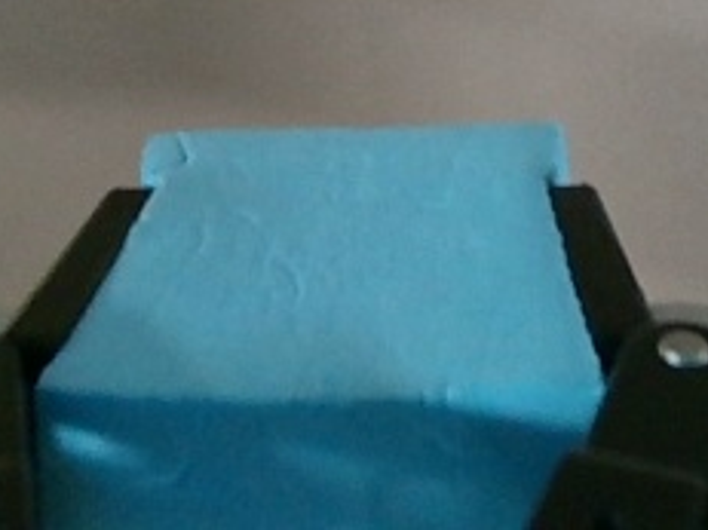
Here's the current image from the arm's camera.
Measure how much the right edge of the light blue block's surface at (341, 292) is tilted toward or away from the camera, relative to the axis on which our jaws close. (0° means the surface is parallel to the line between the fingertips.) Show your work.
Normal (right, down, forward): (-0.03, -0.85, -0.53)
Line between the fingertips: (1.00, 0.00, -0.06)
Result: 0 degrees
